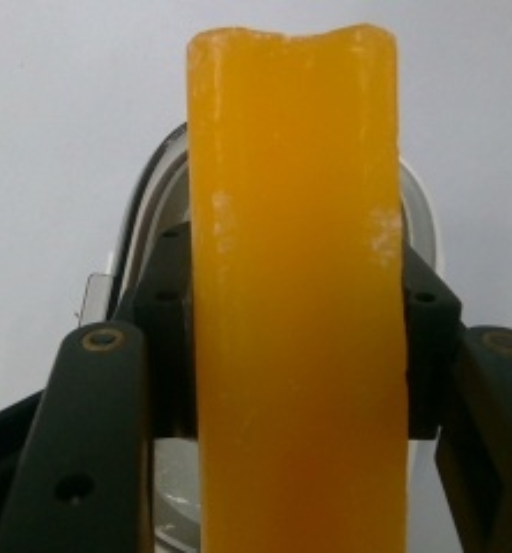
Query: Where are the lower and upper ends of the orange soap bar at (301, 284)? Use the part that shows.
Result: (316, 551) and (285, 22)
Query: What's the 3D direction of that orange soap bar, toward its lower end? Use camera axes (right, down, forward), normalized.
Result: (0.06, 1.00, 0.00)
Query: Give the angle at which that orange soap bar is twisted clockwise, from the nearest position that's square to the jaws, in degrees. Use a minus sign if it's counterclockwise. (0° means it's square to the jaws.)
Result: -4
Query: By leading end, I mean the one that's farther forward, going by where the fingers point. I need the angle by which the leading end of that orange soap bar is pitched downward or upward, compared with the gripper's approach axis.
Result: Up by 72°
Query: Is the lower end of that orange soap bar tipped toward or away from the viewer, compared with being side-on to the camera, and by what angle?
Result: Away by 1°
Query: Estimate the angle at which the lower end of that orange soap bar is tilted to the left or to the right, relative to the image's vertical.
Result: Right by 3°
